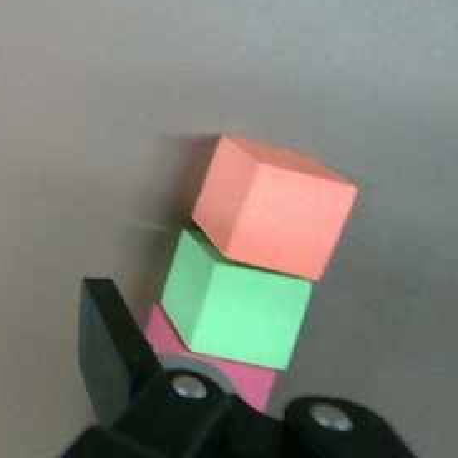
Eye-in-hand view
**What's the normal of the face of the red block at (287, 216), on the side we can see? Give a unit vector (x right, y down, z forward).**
[0.27, 0.38, -0.89]

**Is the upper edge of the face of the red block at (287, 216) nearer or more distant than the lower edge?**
Nearer.

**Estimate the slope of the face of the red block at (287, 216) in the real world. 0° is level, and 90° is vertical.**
5°.

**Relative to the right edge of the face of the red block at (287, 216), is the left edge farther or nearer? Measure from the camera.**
Nearer.

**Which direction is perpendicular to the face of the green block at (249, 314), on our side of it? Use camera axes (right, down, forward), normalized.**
[0.31, 0.39, -0.87]

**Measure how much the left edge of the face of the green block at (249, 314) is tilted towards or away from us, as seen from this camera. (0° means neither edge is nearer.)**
Towards us by 21°.

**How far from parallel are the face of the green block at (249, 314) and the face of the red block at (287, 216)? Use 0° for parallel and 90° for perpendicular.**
3°.

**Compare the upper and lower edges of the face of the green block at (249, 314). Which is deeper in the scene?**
The lower edge.

